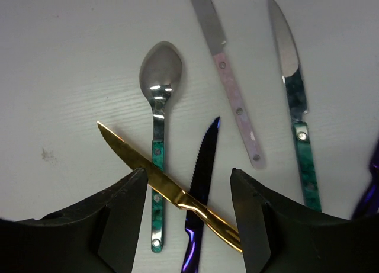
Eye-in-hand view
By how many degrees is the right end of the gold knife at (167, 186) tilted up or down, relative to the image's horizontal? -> down by 39°
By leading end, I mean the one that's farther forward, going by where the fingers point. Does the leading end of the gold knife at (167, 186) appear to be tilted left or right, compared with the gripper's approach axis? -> left
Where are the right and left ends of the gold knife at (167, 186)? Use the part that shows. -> (244, 248) and (93, 126)
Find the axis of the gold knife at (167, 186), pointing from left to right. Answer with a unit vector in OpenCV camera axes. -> (0.78, 0.63, -0.04)
